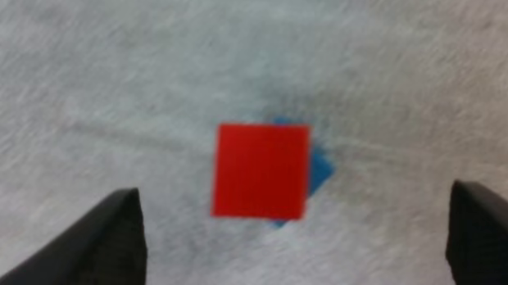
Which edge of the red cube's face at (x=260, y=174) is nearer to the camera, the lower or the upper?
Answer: Upper.
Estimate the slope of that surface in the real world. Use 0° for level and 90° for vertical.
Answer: 3 deg.
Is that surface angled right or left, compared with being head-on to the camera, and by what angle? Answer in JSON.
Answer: {"direction": "left", "degrees": 4}
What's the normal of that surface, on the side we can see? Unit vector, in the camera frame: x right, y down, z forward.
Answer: x=-0.09, y=0.09, z=-0.99
